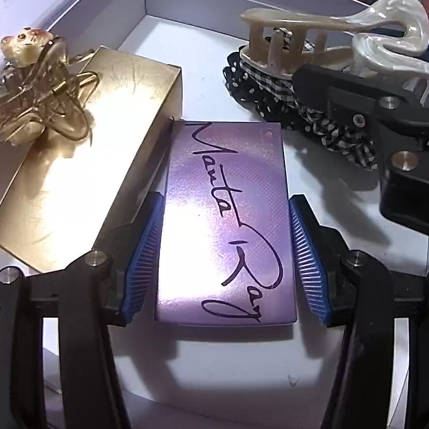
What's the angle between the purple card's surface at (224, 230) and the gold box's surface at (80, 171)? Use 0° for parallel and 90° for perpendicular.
7°

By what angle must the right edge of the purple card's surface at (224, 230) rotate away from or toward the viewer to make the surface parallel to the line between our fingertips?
turn it 2° toward the viewer

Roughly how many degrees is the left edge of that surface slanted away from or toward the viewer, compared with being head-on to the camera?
3° toward

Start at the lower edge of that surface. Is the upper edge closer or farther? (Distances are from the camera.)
farther

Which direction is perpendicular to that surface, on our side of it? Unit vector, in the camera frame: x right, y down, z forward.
x=0.02, y=-0.34, z=-0.94

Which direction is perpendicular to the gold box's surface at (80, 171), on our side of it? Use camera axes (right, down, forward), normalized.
x=0.12, y=-0.26, z=-0.96

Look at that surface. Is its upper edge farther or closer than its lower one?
farther

